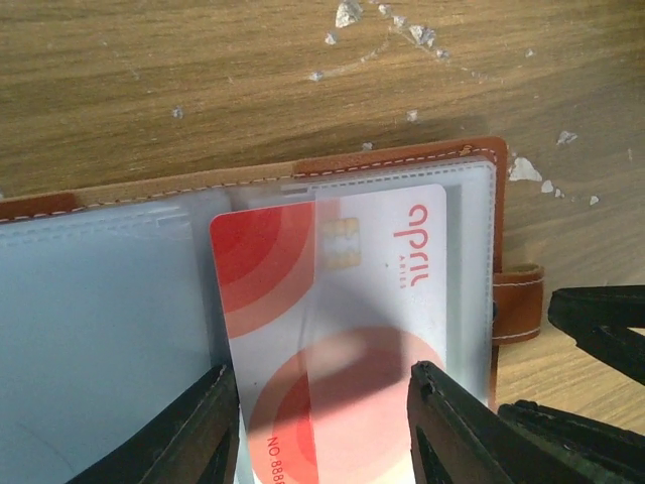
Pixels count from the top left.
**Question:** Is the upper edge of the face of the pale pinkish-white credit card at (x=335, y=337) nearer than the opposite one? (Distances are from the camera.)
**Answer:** Yes.

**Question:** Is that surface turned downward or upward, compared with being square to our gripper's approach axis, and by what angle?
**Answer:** 11 degrees upward.

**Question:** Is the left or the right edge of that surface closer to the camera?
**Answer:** The left edge.

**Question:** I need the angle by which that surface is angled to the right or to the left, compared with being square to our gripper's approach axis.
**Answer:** 17 degrees to the right.

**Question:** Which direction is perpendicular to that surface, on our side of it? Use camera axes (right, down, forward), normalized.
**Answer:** (0.28, 0.22, -0.93)

